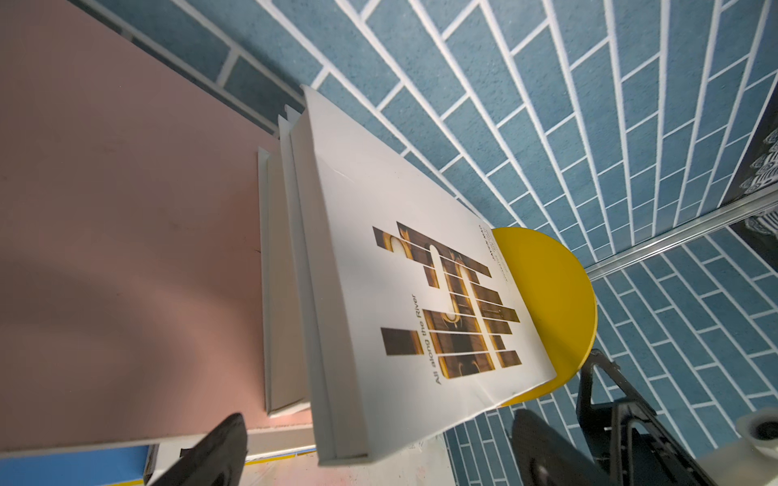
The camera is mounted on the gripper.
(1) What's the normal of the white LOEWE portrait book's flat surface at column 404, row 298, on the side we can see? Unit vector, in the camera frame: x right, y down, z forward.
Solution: [0.72, -0.51, -0.48]
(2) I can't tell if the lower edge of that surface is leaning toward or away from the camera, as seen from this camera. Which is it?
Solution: Toward
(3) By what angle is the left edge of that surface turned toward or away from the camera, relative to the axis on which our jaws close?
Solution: 44° toward
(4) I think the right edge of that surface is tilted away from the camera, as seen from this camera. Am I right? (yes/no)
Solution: Yes
